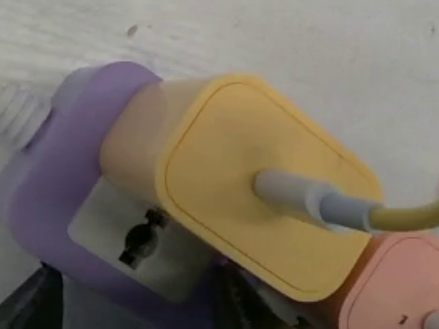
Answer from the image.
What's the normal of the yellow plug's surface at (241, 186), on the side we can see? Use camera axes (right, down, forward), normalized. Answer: (0.33, 0.09, -0.94)
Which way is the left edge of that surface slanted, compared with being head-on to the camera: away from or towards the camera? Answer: towards
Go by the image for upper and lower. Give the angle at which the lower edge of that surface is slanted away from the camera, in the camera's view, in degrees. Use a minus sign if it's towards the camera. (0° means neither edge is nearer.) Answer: 7
